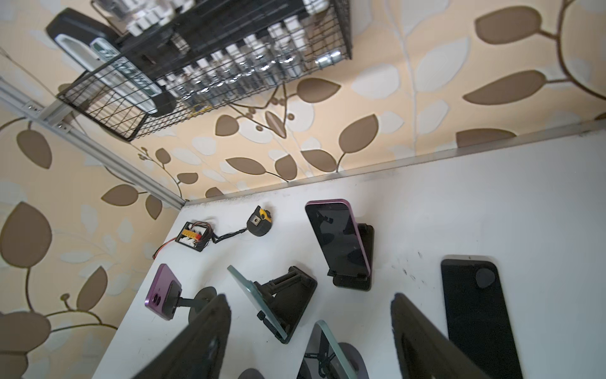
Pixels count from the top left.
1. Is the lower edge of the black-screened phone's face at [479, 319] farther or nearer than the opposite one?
Nearer.
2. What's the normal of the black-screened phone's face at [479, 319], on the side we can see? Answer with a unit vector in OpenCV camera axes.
[-0.50, -0.54, -0.68]
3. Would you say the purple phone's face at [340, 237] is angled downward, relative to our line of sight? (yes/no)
Yes.
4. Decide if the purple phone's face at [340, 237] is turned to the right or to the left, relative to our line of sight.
Left.
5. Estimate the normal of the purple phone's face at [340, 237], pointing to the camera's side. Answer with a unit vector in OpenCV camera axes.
[-0.40, 0.57, -0.72]
